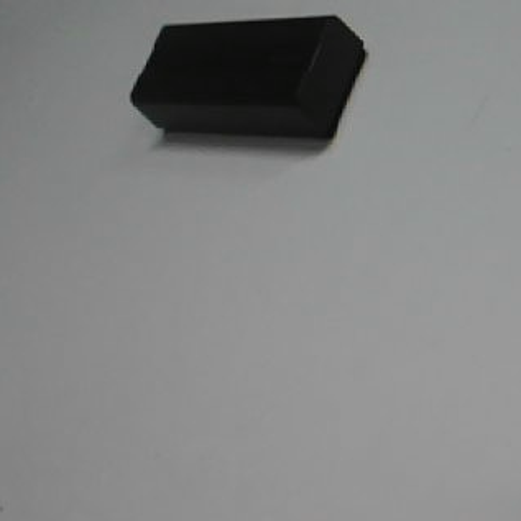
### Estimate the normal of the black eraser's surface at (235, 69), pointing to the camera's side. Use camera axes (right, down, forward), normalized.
[-0.62, -0.41, -0.67]

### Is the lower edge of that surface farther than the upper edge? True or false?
false

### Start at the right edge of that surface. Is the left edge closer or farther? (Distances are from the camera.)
farther

